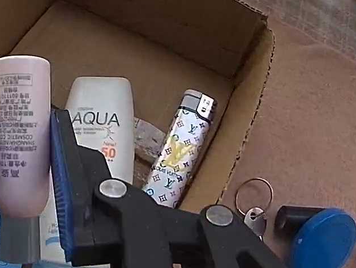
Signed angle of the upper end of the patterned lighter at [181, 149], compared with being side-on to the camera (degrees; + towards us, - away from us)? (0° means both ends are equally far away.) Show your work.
Ends: upper [202, 93]; lower [157, 203]
Axis, lower to upper (right, down, forward): [0.34, -0.86, 0.37]
Result: -20

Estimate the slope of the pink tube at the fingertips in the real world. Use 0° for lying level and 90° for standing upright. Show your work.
Ends: lower [16, 218]; upper [24, 55]
Axis, upper to lower (right, down, forward): [0.03, 1.00, -0.01]
Up: [0.20, -0.32, -0.93]
Result: 18°.

